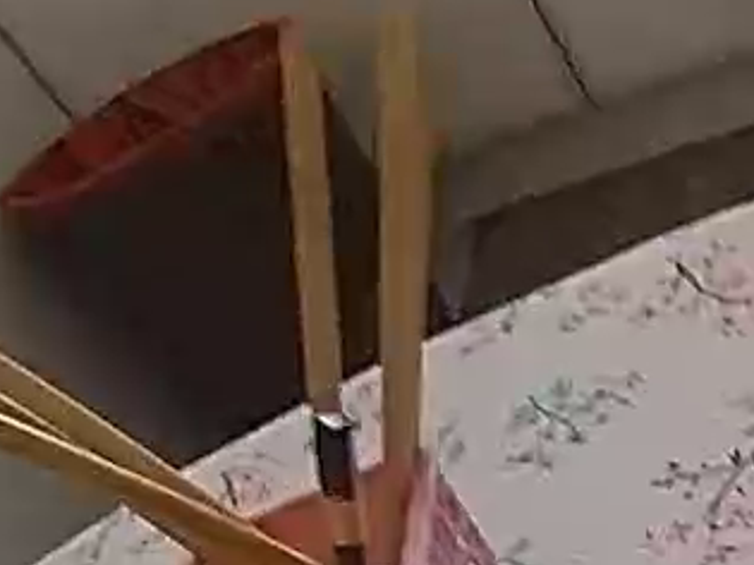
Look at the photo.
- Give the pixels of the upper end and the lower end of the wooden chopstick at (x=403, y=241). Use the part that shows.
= (x=404, y=10) and (x=403, y=475)
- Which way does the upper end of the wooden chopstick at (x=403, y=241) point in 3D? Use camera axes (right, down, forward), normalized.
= (-0.01, -1.00, -0.03)
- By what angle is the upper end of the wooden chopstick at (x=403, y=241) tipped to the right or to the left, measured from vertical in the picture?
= 0°.
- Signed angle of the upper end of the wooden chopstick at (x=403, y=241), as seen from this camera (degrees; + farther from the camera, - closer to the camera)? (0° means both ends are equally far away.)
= 0
